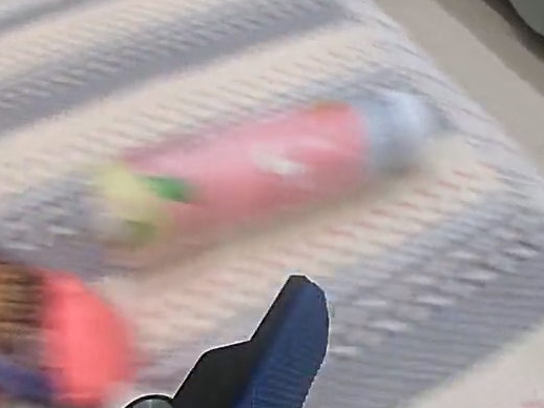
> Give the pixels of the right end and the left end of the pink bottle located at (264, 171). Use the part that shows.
(436, 122) and (95, 222)
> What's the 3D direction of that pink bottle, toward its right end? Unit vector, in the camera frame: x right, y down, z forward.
[0.93, -0.29, 0.21]
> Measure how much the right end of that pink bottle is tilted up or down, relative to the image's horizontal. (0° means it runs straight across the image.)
Up by 16°
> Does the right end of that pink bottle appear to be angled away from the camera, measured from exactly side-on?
Yep
